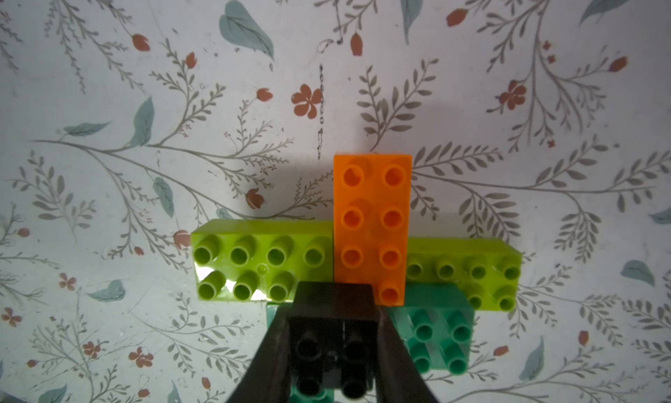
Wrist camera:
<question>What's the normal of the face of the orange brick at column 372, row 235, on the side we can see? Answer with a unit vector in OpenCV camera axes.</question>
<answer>(-0.03, 0.21, -0.98)</answer>
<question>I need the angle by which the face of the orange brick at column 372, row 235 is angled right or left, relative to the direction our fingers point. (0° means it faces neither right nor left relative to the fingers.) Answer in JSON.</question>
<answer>{"direction": "left", "degrees": 2}</answer>
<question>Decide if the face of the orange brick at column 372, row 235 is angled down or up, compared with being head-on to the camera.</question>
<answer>down</answer>
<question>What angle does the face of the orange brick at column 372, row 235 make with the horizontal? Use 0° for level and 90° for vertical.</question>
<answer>3 deg</answer>
